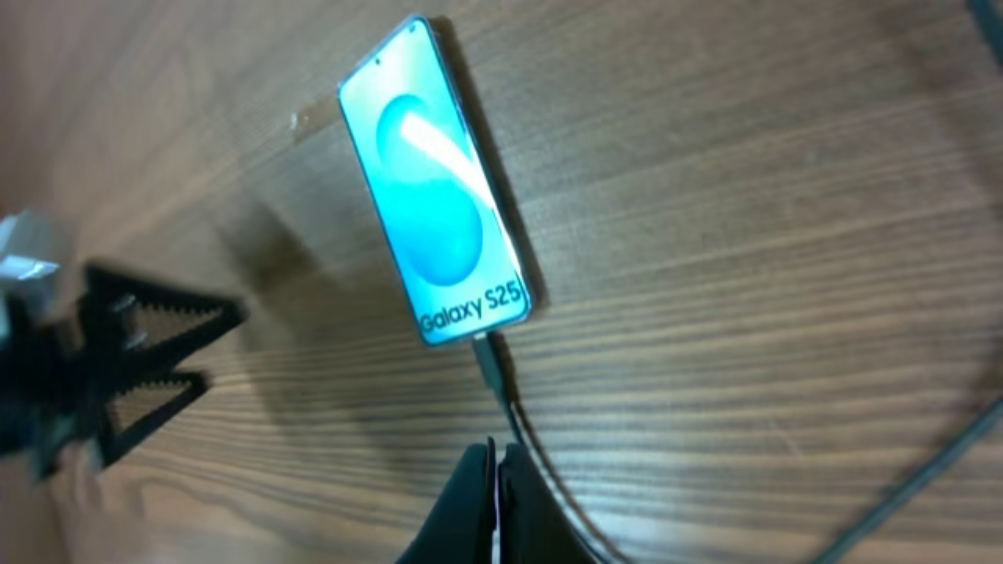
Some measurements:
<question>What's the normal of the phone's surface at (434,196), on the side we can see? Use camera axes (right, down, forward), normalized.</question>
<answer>x=-0.56, y=0.17, z=-0.81</answer>
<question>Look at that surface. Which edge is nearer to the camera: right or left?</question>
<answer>Right</answer>
